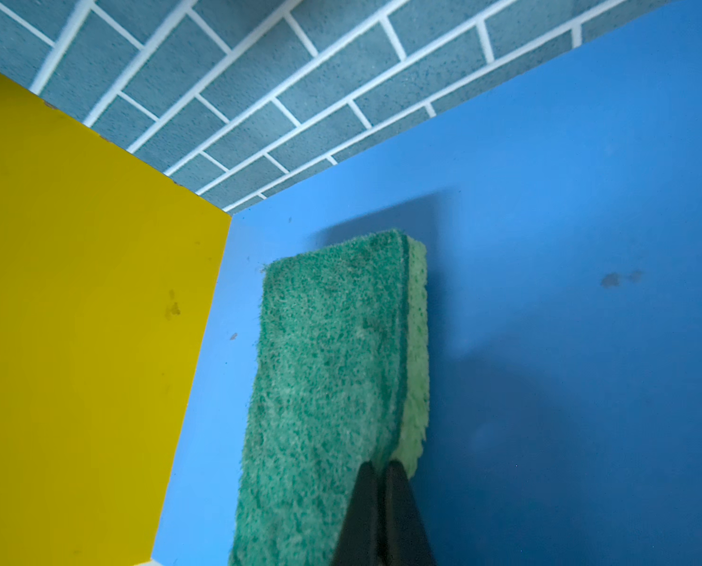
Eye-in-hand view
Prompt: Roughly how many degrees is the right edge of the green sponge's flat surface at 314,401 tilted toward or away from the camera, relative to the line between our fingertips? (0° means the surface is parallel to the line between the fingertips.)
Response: toward by 33°

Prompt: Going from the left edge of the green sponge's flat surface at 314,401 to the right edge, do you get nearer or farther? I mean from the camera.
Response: nearer

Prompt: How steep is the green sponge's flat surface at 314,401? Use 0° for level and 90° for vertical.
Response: 0°

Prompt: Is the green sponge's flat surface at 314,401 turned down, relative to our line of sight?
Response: no

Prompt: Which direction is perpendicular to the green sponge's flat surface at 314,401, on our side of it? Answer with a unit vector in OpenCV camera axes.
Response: [-0.60, -0.37, -0.71]

